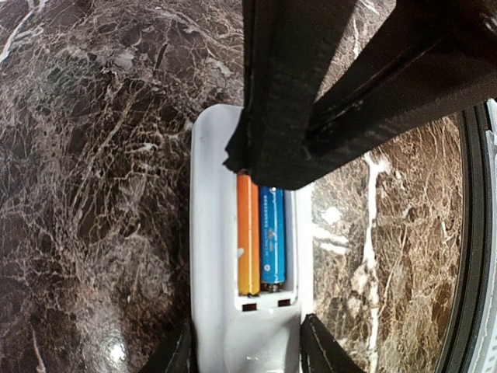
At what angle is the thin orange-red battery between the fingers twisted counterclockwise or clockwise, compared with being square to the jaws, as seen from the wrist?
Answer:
0 degrees.
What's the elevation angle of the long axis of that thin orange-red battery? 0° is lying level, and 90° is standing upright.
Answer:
1 degree.
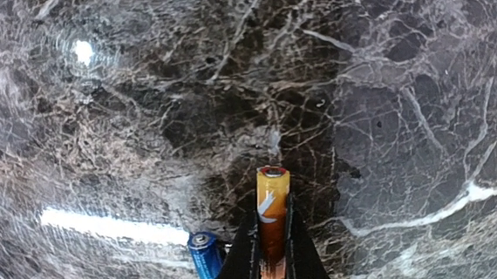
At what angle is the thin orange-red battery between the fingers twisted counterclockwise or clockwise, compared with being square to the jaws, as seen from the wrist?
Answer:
0 degrees.
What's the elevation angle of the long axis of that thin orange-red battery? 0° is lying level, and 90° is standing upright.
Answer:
5 degrees.
